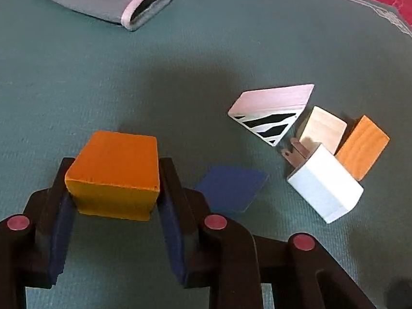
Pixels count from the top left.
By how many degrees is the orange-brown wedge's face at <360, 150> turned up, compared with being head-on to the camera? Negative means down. -1
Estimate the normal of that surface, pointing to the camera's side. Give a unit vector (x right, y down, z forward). x=-0.27, y=0.02, z=-0.96
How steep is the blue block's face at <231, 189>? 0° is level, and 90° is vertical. 39°
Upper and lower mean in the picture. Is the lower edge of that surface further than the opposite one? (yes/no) no
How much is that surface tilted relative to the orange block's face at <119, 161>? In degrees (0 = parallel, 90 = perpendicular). 34°
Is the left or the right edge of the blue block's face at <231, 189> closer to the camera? right
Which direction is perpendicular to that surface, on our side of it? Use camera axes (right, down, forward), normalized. x=-0.31, y=-0.73, z=-0.61
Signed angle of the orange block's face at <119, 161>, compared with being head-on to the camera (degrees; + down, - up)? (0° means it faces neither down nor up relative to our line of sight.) -65
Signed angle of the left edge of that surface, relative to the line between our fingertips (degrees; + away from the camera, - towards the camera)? -5
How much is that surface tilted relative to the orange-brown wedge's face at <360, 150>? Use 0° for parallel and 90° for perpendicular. 74°
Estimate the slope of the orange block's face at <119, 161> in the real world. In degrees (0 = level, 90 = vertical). 36°
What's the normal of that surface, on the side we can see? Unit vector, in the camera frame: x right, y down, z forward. x=0.18, y=-0.92, z=-0.36
